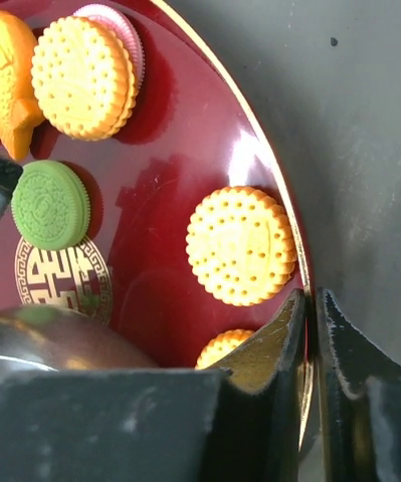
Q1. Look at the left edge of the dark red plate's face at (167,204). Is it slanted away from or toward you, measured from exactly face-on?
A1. Away.

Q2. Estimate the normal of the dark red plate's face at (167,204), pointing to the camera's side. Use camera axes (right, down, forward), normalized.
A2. x=-0.60, y=0.16, z=-0.79

